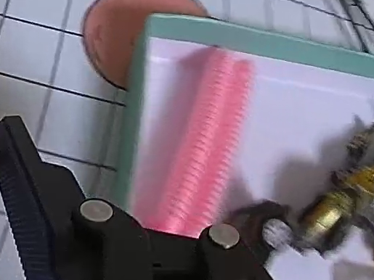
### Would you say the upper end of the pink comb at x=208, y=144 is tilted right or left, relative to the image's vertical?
Right.

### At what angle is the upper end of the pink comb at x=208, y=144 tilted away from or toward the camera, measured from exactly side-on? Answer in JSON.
{"direction": "away", "degrees": 27}

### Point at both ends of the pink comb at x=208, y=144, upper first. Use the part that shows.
x=229, y=50 and x=178, y=236

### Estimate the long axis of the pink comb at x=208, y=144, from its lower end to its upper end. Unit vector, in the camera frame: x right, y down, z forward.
(0.24, -0.87, 0.44)

